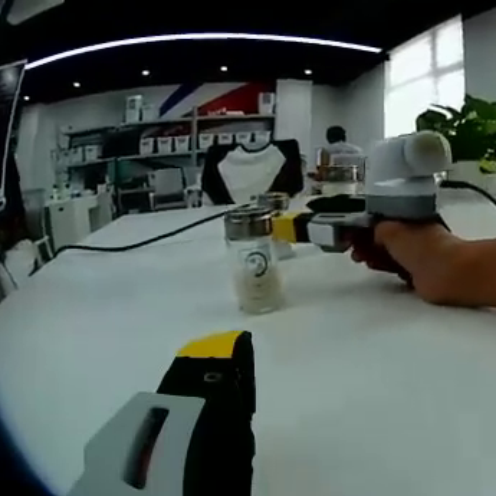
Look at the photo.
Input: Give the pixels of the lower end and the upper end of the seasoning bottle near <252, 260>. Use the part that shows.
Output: <262, 313> and <245, 206>
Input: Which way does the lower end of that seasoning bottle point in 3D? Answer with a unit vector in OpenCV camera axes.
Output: x=0.13, y=0.97, z=0.19
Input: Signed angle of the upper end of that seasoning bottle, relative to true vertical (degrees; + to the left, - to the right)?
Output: 0
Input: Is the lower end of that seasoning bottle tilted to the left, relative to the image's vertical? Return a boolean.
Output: False
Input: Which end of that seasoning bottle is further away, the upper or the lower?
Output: The lower end.
